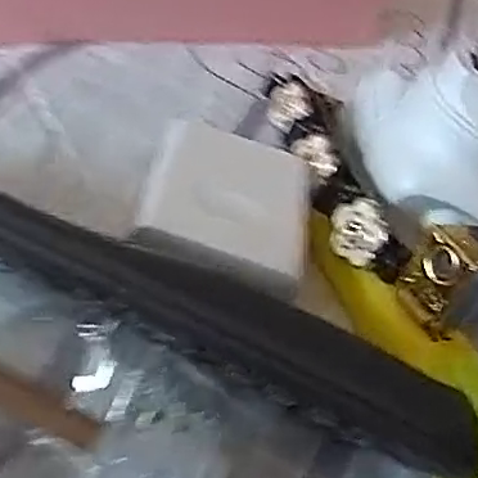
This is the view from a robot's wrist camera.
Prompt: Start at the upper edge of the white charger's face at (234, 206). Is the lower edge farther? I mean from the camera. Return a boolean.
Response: False

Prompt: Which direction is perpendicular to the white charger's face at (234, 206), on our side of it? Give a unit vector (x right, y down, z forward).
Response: (0.29, -0.74, -0.61)

